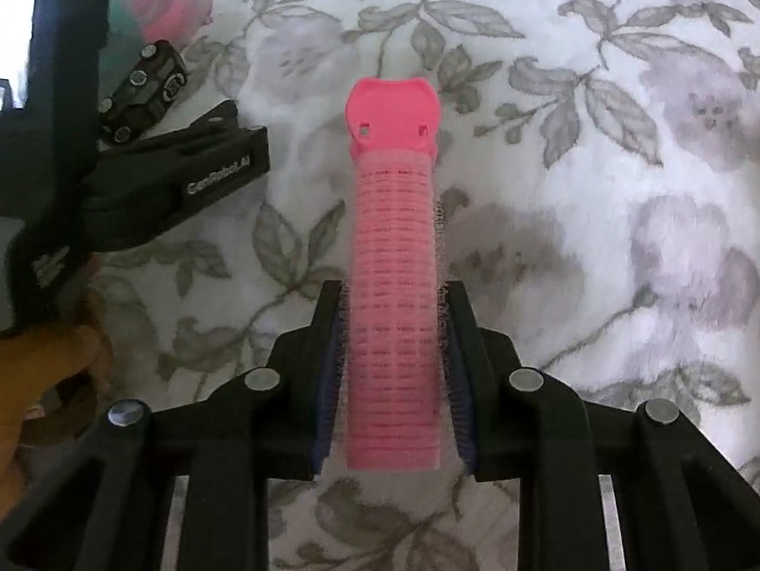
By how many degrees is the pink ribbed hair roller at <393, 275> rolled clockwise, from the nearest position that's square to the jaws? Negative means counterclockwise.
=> 2
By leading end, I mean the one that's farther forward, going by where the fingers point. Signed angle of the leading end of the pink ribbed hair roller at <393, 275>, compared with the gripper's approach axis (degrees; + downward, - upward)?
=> -48
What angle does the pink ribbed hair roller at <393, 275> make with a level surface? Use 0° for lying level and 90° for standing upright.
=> 3°
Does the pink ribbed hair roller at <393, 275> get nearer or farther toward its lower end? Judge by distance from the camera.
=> nearer
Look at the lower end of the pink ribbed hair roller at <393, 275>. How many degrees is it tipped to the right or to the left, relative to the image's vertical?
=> 1° left
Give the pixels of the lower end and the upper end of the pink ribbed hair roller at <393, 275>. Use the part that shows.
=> <388, 471> and <397, 77>
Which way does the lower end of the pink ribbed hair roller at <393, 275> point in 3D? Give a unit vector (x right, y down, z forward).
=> [-0.03, 0.97, -0.23]
